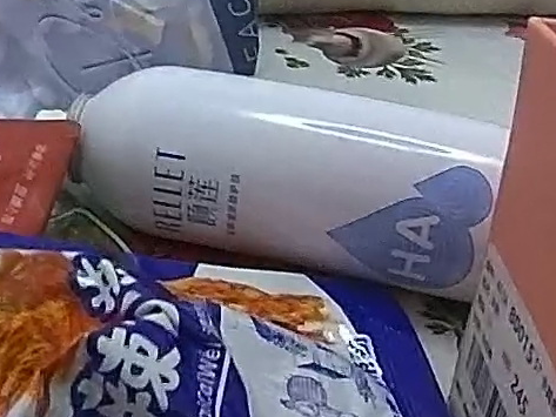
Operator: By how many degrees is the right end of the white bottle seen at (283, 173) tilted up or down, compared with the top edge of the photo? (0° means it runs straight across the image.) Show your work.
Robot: Ends: right (495, 217); left (68, 137)
Result: 11° down.
